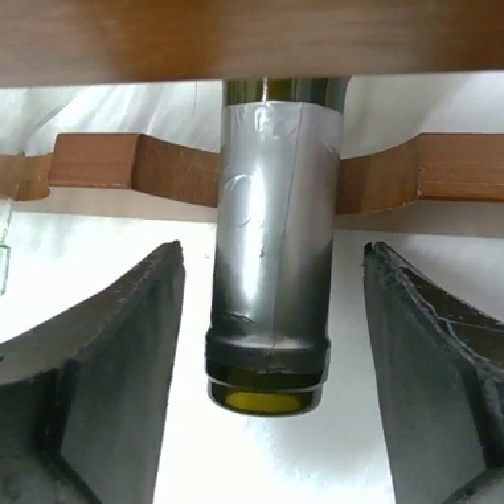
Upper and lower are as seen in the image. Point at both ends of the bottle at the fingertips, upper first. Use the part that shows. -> 288,74 and 260,415
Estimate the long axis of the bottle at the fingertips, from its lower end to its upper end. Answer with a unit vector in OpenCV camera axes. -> x=0.08, y=-1.00, z=-0.02
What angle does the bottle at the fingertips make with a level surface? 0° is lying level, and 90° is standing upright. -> 5 degrees
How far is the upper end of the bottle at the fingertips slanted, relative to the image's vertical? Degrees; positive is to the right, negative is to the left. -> 5
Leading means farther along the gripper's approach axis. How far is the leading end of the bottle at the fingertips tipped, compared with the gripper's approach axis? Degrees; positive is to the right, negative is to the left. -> 6
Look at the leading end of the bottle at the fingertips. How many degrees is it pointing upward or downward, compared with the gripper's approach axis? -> Upward by 34 degrees
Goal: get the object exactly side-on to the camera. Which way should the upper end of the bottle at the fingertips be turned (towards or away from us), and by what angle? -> 0 degrees
